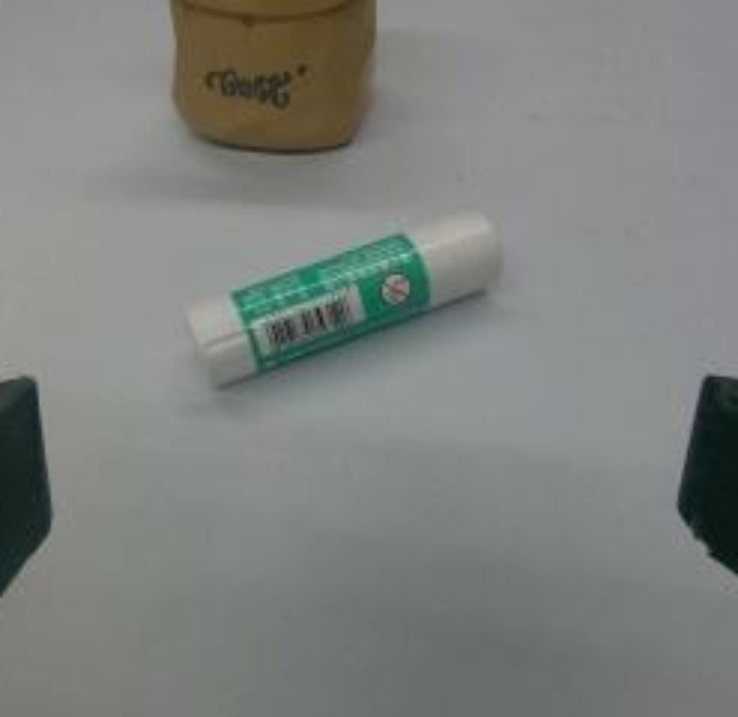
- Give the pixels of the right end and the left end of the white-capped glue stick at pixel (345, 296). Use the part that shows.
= (497, 241) and (199, 349)
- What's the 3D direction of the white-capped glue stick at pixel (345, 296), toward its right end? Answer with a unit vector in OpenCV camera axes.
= x=0.91, y=-0.35, z=0.24
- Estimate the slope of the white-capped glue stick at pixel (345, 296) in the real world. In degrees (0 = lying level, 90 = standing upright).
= 0 degrees
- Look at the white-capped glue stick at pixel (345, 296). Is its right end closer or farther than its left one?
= farther
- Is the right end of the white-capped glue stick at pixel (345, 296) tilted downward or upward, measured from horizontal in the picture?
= upward
